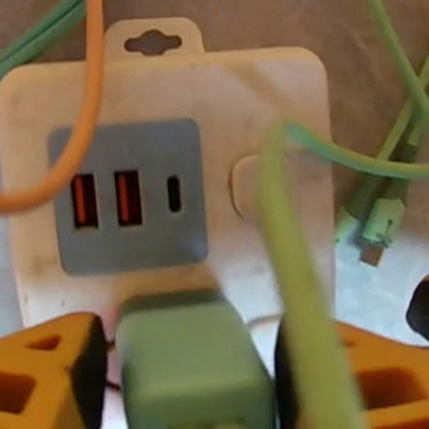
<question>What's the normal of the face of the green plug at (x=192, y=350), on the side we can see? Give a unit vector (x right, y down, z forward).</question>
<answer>x=-0.06, y=-0.95, z=-0.30</answer>
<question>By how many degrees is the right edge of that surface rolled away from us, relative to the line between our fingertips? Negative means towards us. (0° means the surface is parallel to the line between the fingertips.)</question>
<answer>-4</answer>
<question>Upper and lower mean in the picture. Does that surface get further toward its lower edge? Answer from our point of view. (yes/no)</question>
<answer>no</answer>
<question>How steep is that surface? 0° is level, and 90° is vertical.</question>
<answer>86 degrees</answer>
